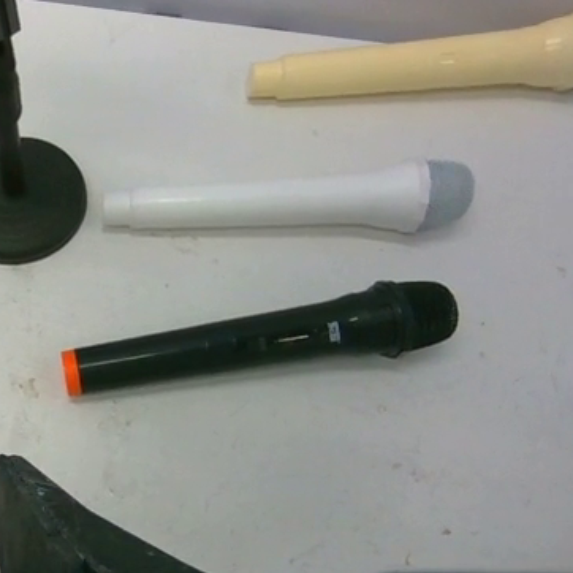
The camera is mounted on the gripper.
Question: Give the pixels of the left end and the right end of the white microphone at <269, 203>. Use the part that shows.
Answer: <103, 211> and <473, 194>

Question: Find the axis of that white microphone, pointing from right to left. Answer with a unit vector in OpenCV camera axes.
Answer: x=-0.98, y=-0.02, z=-0.18

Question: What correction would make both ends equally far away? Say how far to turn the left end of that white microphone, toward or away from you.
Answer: turn it 9 deg away from me

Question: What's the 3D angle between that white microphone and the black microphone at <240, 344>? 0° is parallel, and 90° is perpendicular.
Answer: 12 deg

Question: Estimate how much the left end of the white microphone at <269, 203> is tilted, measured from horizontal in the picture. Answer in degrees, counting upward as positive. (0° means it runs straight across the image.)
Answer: -2

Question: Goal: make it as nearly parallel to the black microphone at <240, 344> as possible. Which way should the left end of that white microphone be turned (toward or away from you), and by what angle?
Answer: turn it 6 deg toward me

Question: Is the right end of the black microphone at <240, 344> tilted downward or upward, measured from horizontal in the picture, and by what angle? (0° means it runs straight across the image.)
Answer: 10 deg up

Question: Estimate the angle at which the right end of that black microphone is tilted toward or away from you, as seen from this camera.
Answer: 12 deg away

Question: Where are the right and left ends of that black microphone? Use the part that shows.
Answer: <457, 306> and <65, 375>

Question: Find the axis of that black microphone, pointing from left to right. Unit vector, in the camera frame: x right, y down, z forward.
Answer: x=0.95, y=-0.18, z=0.26

